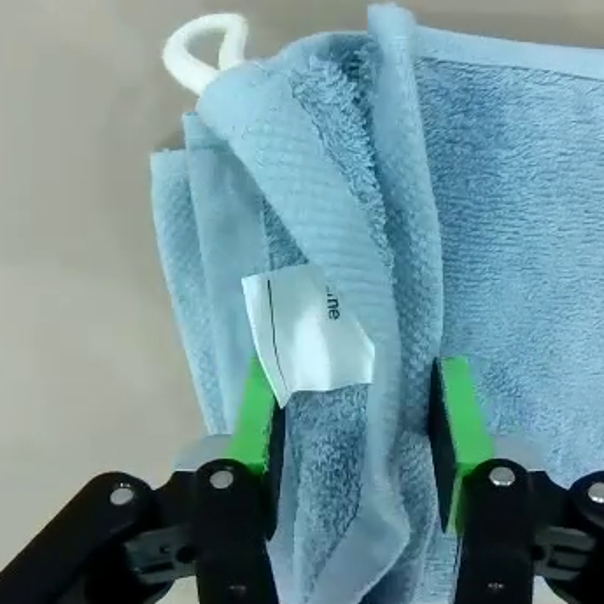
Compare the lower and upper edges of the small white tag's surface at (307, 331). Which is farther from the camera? the lower edge
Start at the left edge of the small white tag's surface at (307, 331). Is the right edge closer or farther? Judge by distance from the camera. closer
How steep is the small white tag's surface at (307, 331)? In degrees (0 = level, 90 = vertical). 16 deg
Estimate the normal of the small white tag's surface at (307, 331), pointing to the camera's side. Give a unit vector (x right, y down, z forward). (-0.23, 0.18, -0.96)
